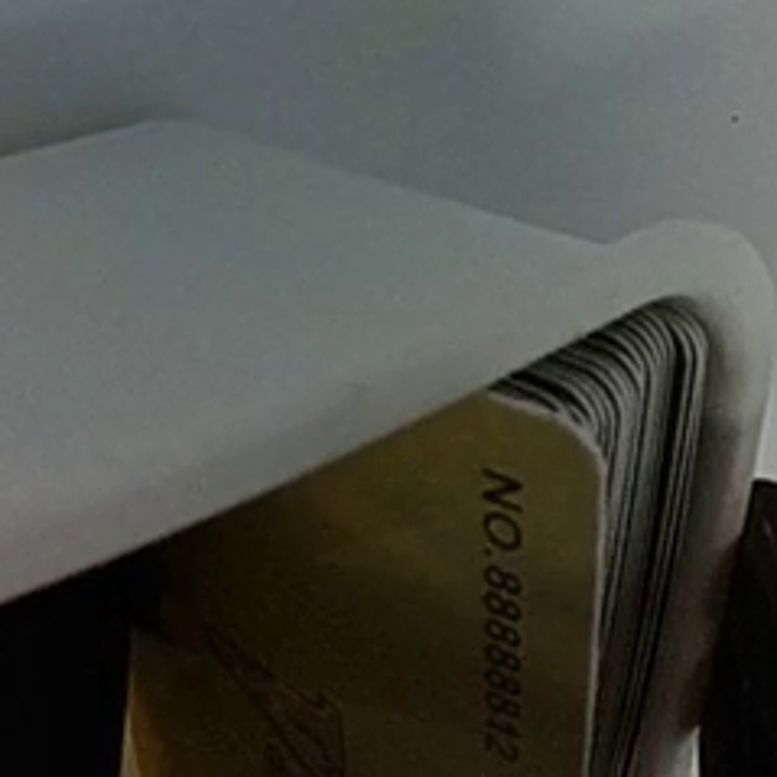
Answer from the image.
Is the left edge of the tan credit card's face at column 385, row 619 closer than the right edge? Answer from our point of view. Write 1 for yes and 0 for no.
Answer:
0
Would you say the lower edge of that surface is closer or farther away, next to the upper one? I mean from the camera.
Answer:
farther away
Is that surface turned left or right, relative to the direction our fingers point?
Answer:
left
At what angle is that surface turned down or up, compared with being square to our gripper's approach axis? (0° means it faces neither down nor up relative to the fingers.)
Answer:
up by 12°
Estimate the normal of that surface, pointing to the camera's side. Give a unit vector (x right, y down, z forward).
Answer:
(-0.45, 0.51, -0.73)
